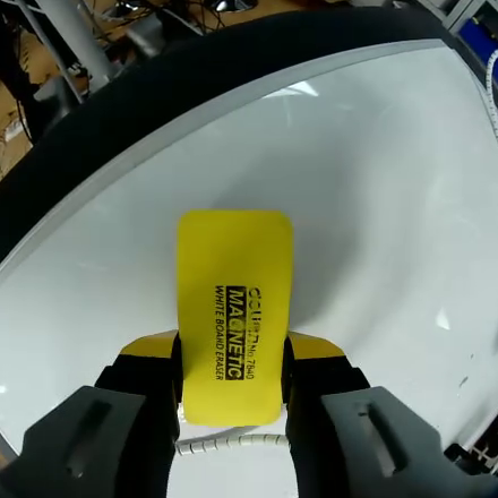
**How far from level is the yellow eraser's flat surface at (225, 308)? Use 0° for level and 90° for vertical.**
2 deg.

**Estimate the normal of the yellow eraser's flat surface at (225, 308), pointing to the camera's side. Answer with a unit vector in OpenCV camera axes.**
(0.06, 0.00, -1.00)

